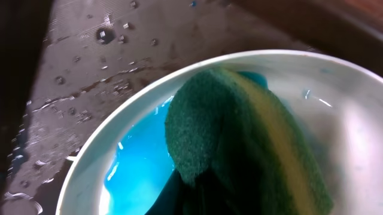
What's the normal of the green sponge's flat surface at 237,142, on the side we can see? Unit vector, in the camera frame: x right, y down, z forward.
(-0.08, 0.03, -1.00)
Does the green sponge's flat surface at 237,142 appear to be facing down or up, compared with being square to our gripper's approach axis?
up
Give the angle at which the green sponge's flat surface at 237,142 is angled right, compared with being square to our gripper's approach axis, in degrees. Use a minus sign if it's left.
-5
